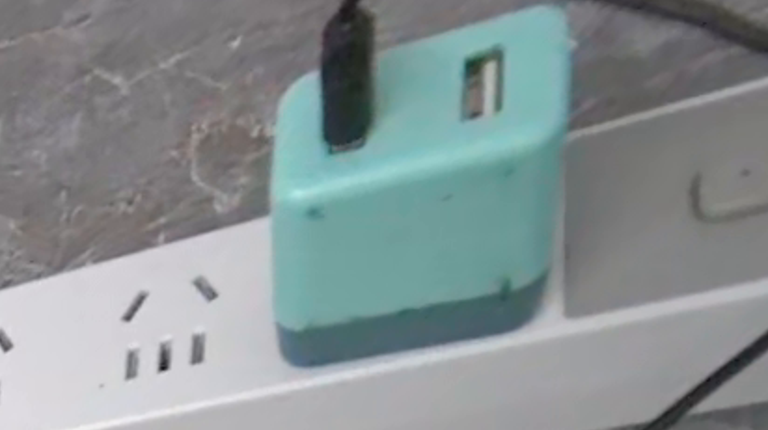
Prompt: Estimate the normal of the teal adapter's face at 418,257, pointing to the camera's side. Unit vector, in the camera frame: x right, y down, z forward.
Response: (0.04, 0.66, -0.75)

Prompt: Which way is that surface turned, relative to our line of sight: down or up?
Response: Down

